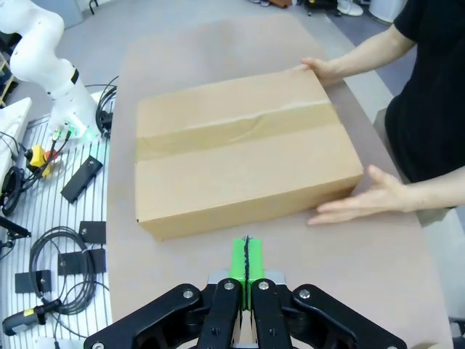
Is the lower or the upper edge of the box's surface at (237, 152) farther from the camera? The upper edge.
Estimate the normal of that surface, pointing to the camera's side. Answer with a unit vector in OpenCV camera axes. [-0.07, -0.50, -0.86]
